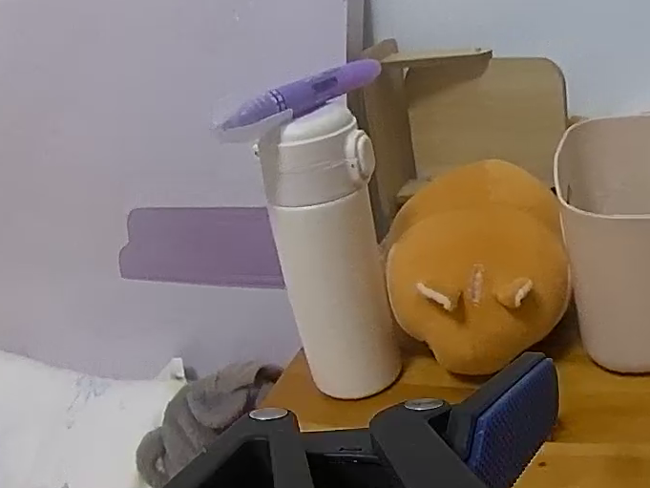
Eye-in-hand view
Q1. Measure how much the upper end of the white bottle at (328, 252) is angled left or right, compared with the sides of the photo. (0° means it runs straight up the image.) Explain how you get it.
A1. Ends: upper (305, 106); lower (364, 396)
Result: 11° left.

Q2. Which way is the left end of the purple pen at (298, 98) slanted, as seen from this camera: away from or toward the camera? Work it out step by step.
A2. Ends: left (217, 134); right (381, 65)
Axis, right to left (right, down, forward): x=-0.65, y=0.43, z=-0.63
Result: Toward the camera.

